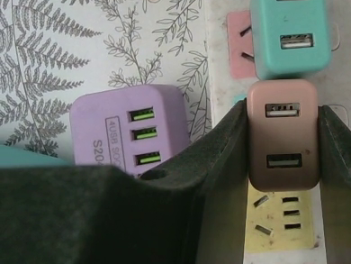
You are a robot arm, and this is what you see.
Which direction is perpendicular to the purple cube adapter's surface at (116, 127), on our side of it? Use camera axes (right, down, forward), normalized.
(-0.32, 0.09, -0.94)
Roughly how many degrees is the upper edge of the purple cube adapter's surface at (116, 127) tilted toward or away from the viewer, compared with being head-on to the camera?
Toward the viewer by 4 degrees.
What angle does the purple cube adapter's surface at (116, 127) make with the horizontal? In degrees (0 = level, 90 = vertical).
0 degrees.
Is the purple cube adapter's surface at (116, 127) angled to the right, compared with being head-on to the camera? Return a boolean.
False
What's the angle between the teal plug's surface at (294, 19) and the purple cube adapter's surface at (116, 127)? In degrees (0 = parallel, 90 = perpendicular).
7 degrees.
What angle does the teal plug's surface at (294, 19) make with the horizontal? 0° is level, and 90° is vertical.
7 degrees.
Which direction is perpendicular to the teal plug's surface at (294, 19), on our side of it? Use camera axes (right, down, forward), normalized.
(-0.21, 0.03, -0.98)
